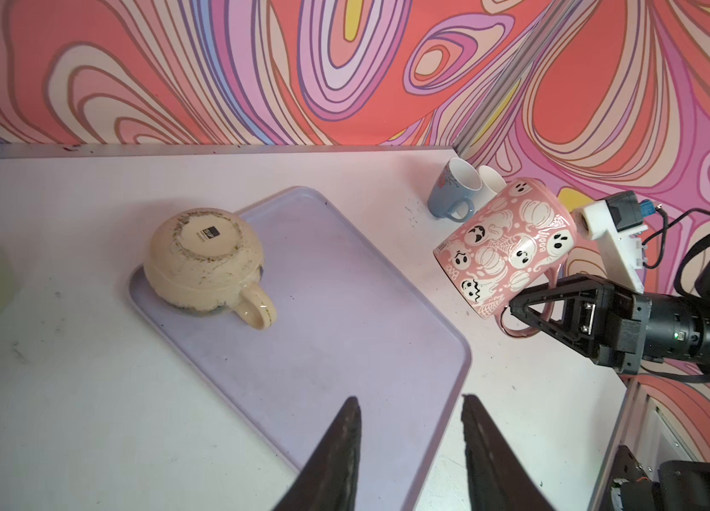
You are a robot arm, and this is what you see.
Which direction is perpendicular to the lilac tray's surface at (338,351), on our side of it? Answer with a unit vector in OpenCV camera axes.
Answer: x=0.34, y=-0.53, z=-0.78
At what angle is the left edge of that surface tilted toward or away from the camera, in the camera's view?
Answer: Toward the camera by 18°
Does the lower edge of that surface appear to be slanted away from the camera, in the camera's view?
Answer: No
